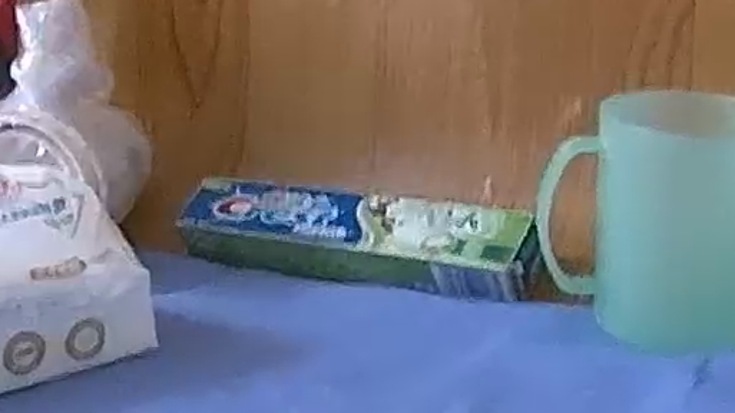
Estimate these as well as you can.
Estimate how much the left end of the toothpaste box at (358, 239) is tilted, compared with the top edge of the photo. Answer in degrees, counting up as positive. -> 8
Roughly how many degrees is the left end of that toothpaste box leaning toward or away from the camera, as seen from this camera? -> away by 30°
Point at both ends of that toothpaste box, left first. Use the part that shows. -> (179, 214) and (538, 265)
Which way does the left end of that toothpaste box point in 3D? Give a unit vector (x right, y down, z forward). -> x=-0.87, y=-0.11, z=0.49
